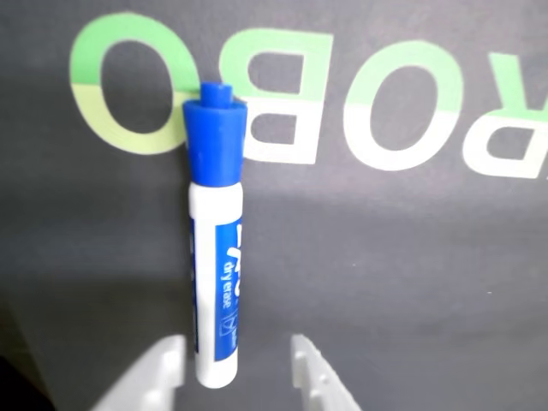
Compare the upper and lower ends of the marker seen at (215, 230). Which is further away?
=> Lower.
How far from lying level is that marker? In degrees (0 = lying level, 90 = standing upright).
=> 0°.
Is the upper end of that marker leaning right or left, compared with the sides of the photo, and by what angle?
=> 0°.
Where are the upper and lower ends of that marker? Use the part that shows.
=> (214, 83) and (215, 387)
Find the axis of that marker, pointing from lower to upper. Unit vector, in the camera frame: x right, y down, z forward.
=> (0.08, -0.90, -0.42)
